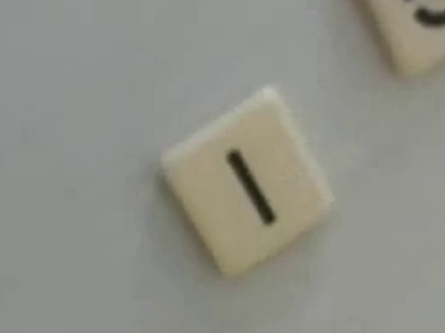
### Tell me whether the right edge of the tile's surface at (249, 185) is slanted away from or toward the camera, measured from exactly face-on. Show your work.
Normal (right, down, forward): (0.19, 0.10, -0.98)
Result: away from the camera

